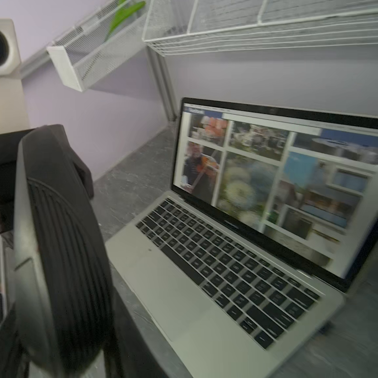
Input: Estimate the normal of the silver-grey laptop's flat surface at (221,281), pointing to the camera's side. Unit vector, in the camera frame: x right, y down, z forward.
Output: x=-0.13, y=-0.67, z=-0.73
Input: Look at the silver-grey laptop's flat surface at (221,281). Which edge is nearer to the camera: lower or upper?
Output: lower
